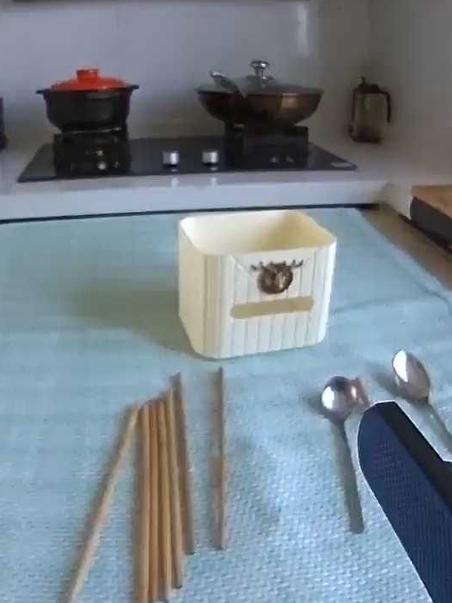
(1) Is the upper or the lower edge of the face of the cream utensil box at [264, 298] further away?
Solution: the lower edge
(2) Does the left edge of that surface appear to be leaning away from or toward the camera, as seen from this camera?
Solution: toward the camera
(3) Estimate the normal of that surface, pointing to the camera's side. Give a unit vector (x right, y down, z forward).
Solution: [0.28, 0.46, -0.84]
